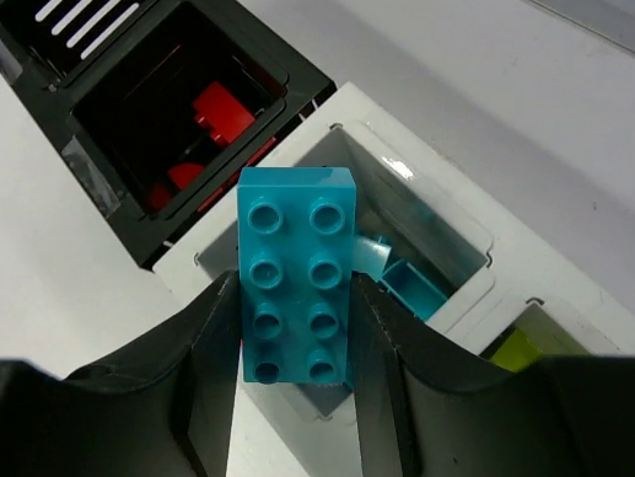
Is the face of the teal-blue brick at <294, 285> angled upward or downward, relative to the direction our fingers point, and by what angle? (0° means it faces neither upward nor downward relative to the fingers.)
Upward by 33°
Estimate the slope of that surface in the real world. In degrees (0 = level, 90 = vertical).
37°
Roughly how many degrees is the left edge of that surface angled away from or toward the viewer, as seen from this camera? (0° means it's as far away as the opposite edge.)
Toward the viewer by 2°
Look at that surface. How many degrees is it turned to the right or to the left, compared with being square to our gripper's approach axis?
To the right by 3°
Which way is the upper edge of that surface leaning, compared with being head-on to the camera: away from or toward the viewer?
Toward the viewer
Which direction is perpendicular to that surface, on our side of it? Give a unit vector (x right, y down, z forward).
[0.08, 0.32, -0.94]
